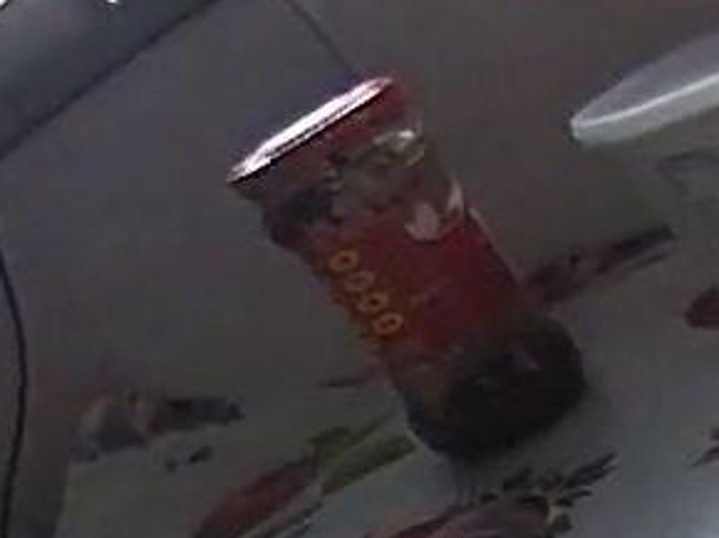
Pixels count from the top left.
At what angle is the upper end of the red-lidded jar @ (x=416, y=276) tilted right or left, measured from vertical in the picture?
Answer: left by 35°
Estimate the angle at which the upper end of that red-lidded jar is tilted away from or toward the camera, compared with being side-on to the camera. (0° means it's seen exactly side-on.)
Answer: toward the camera by 10°
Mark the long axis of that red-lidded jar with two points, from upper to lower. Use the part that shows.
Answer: (x=301, y=117) and (x=527, y=439)
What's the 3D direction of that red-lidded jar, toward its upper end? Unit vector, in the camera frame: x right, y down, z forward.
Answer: (-0.55, -0.82, -0.15)
